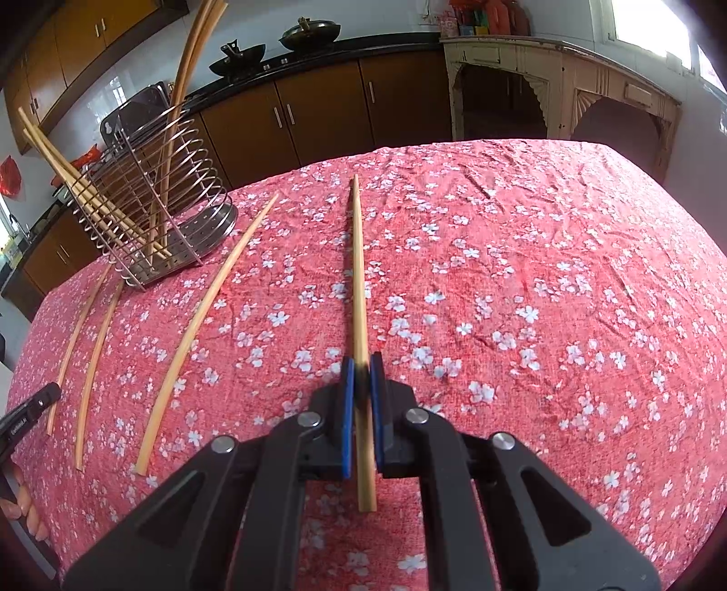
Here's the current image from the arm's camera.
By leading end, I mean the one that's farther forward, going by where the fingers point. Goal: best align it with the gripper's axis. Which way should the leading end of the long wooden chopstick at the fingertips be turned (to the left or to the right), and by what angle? turn it right by 2°
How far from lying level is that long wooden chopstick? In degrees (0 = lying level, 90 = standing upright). 2°
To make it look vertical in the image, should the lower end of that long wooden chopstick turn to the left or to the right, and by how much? turn it left by 2°
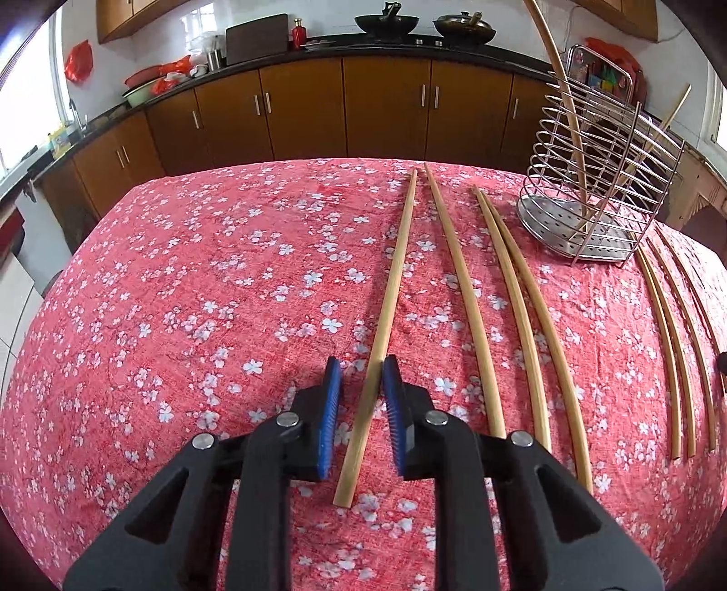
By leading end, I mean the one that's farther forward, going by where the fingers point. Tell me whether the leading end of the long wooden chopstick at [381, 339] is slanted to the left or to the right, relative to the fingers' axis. right
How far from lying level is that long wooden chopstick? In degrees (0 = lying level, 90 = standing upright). 0°
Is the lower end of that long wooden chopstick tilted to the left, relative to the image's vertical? yes
